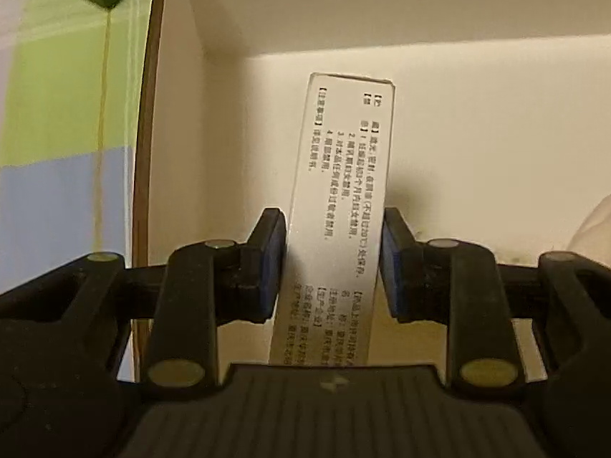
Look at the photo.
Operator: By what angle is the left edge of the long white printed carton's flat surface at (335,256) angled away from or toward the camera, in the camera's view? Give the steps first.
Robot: Normal (right, down, forward): x=0.03, y=-0.10, z=-0.99
Result: 5° toward the camera
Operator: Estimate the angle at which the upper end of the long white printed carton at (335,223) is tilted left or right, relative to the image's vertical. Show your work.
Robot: Ends: upper (352,75); lower (318,370)
Result: 7° right
